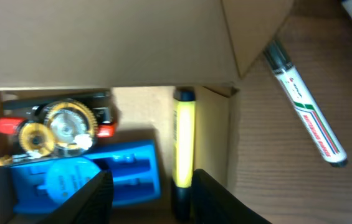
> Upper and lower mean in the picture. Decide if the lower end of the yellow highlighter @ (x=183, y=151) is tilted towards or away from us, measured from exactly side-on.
Away from us
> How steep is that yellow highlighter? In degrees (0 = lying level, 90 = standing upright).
1°
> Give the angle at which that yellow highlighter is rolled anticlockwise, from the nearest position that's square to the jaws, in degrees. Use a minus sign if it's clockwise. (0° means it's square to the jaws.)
-1
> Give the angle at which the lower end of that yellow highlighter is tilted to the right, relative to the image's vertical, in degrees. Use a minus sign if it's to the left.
-3
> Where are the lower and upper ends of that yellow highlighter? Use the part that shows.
(x=179, y=220) and (x=186, y=89)
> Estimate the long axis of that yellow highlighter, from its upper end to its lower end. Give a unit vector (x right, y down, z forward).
x=-0.04, y=0.98, z=0.20
